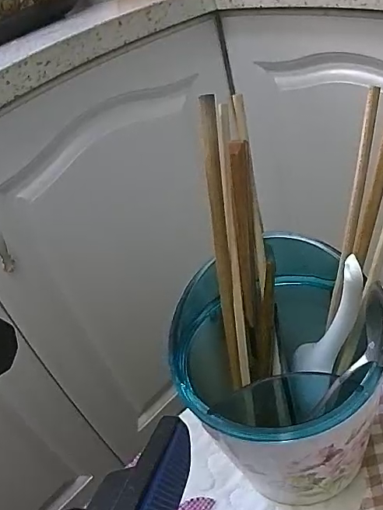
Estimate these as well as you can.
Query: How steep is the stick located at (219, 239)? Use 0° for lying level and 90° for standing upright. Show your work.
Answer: Ends: lower (236, 384); upper (207, 94)
Axis, upper to lower (right, down, forward): x=0.12, y=0.96, z=0.25
Up: x=-0.26, y=-0.78, z=-0.57
Result: 67°
